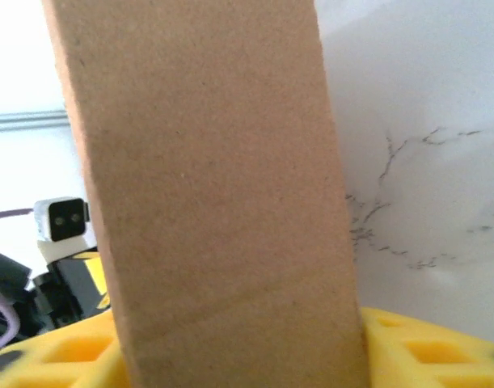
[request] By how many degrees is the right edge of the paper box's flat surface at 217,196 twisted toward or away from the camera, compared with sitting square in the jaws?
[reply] 20 degrees away
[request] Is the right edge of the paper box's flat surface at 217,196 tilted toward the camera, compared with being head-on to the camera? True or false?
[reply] false
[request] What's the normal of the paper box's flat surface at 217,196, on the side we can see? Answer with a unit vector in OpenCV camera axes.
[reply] (0.29, 0.06, -0.96)
